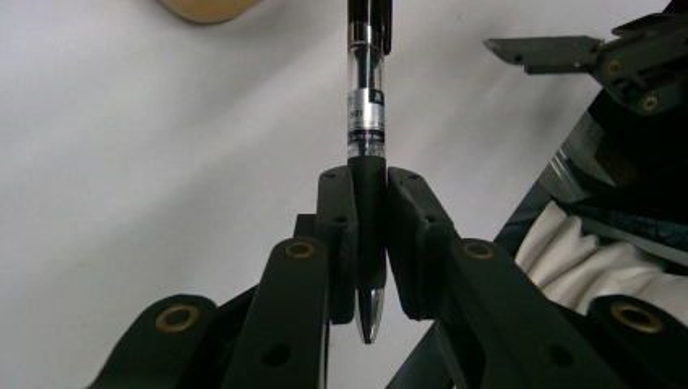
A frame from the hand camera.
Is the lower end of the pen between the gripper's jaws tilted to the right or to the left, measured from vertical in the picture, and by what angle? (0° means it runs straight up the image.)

1 degree right

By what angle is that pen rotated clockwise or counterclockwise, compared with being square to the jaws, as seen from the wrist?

1 degree CCW

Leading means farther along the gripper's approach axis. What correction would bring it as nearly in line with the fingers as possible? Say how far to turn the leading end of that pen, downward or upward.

Turn it 73 degrees down

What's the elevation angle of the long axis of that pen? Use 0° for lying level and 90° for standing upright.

8 degrees

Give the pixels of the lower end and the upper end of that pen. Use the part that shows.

(372, 342) and (365, 0)

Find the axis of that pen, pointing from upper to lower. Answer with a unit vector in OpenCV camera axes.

[0.02, 1.00, 0.01]

